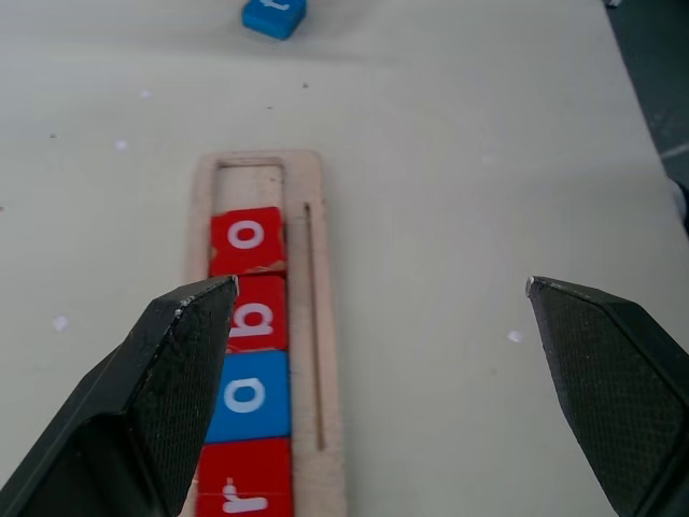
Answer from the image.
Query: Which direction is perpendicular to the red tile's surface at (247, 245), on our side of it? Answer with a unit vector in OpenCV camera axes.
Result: x=0.06, y=-0.44, z=-0.90
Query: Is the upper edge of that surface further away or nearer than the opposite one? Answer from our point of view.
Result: further away
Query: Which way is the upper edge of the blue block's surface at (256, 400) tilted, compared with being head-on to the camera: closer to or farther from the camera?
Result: farther
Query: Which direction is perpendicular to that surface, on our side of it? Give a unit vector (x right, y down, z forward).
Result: x=0.07, y=-0.47, z=-0.88
